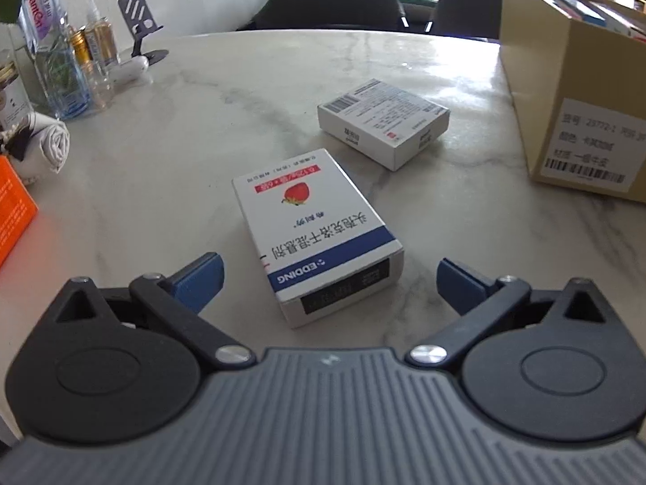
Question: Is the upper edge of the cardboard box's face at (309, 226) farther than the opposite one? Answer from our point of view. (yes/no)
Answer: Yes

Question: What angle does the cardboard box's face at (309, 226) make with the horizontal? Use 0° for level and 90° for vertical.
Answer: 3 degrees

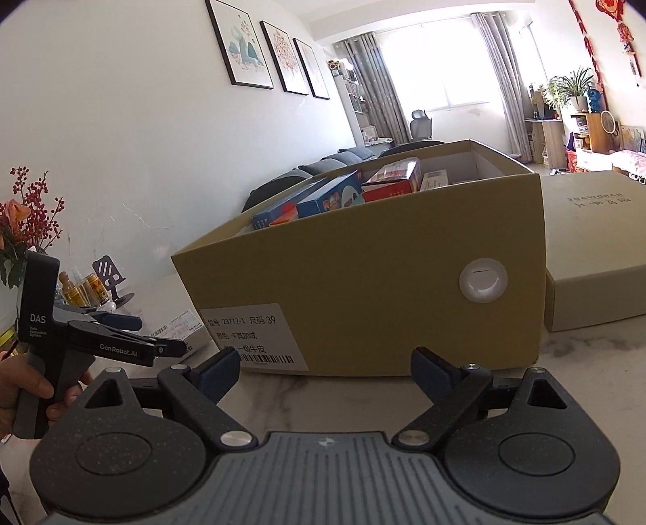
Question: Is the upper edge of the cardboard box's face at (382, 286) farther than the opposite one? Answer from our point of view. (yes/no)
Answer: No

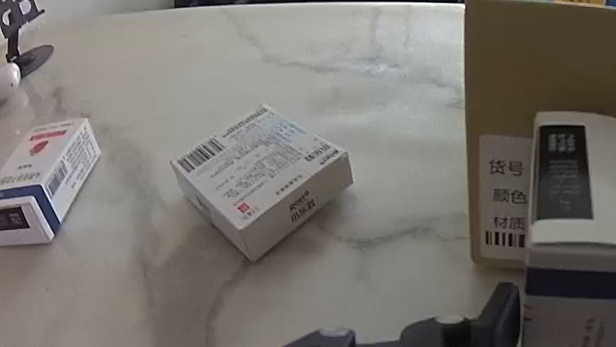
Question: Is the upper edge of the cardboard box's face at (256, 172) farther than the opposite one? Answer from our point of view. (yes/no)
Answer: Yes

